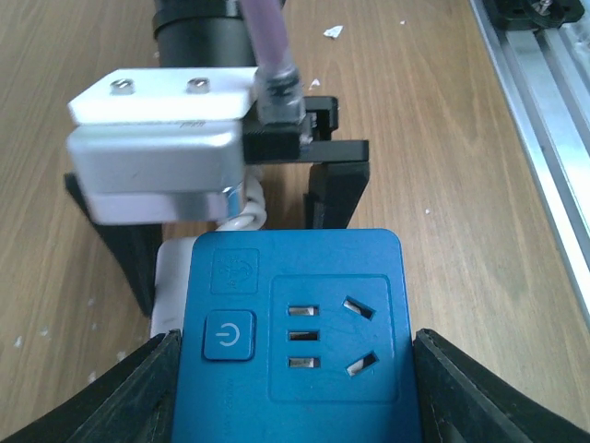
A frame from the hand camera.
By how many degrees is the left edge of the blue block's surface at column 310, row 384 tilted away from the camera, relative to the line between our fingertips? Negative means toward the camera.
3

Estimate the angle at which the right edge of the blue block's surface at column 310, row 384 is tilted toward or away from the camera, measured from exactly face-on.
toward by 1°

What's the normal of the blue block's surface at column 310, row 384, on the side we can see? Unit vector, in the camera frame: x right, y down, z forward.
[-0.05, -0.43, -0.90]

